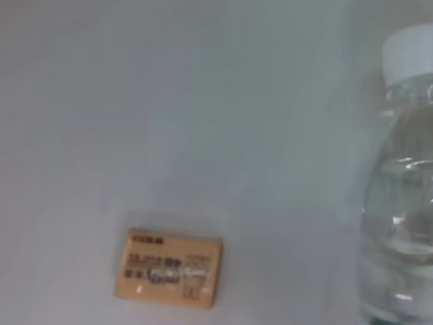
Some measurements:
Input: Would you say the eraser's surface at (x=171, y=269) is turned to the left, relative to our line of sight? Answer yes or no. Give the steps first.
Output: Normal (right, down, forward): [-0.12, -0.07, -0.99]
Result: Yes.
